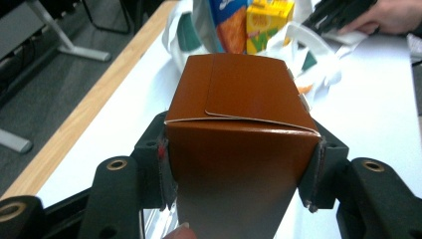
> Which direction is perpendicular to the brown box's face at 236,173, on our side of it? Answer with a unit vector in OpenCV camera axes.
[-0.05, 0.55, -0.83]
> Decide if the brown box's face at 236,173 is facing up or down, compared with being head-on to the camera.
Down
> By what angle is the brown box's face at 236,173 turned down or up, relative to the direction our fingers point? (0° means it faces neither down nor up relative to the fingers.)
15° down
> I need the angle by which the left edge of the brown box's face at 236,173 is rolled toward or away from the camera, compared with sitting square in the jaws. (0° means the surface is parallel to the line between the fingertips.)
3° away
